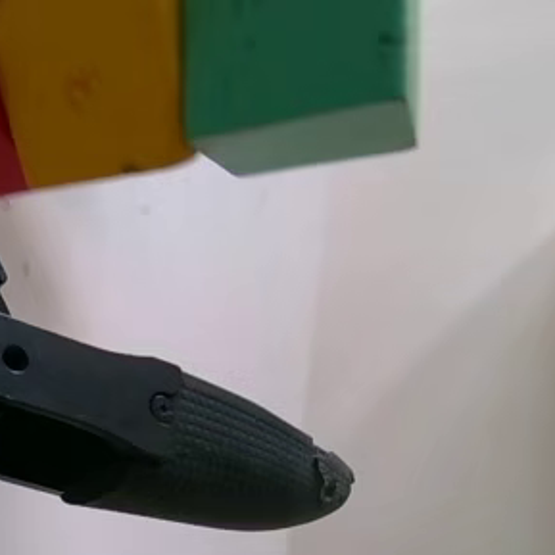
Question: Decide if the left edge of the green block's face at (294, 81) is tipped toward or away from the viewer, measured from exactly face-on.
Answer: away from the viewer

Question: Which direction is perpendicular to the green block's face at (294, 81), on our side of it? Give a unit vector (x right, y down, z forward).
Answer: (-0.19, 0.29, -0.94)

